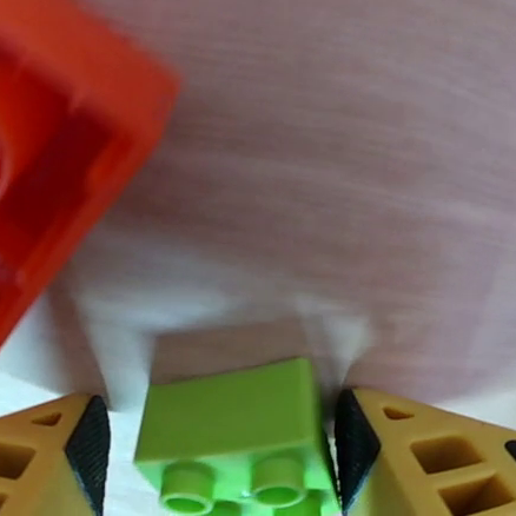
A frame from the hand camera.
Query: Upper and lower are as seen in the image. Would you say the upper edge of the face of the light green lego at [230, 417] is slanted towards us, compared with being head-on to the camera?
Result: no
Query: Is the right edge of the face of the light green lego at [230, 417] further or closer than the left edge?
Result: closer
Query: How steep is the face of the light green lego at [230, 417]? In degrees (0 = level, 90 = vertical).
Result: 86°
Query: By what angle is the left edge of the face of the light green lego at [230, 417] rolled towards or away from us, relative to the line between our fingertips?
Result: 20° away
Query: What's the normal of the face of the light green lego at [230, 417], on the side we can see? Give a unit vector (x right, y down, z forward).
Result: [-0.30, -0.73, -0.62]
